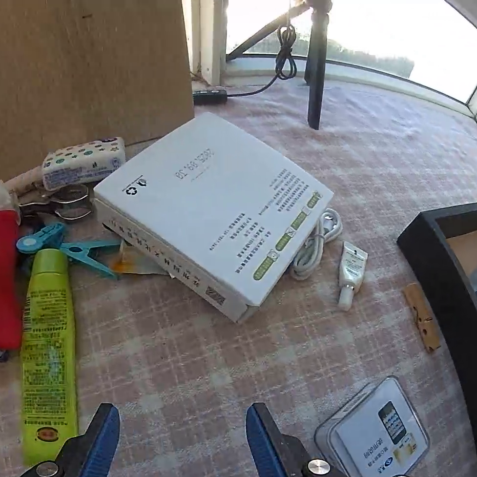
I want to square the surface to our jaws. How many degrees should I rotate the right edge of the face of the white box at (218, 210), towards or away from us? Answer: turn it 5° towards us
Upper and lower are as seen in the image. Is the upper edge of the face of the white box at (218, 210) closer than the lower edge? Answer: no
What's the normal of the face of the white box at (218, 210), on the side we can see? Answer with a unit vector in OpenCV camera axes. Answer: x=0.27, y=-0.53, z=-0.80
